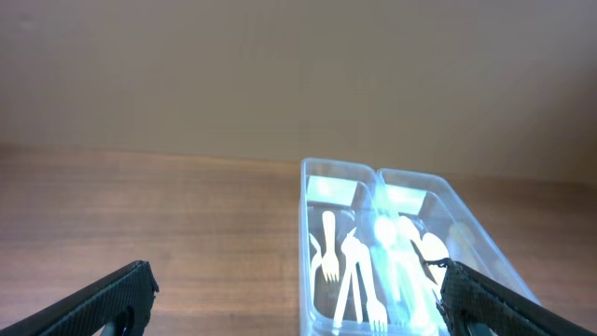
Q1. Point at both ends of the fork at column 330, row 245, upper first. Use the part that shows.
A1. column 328, row 211 and column 331, row 281

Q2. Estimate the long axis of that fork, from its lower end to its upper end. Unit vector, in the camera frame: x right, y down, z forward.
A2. [0.06, -0.51, 0.86]

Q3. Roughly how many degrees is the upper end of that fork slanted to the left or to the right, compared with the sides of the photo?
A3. 2° to the left

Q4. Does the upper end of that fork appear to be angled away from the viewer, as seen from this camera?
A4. yes

